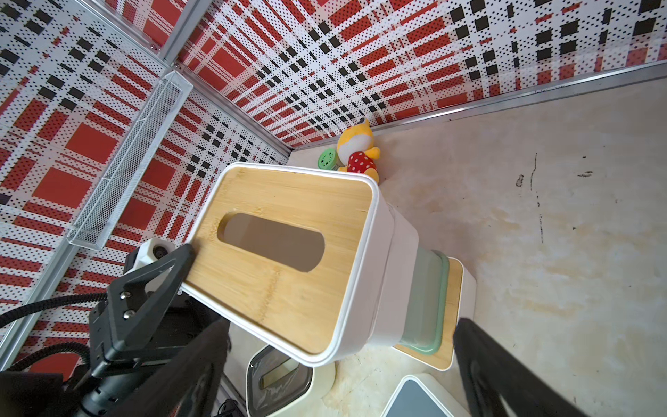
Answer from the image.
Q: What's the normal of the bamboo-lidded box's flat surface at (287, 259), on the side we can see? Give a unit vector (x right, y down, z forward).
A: [-0.38, -0.34, -0.86]
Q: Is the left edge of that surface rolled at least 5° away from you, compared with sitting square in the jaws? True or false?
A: True.
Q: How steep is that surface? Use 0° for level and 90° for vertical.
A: 18°.
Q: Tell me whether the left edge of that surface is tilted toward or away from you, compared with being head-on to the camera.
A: Away from me.
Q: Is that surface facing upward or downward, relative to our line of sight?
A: Upward.
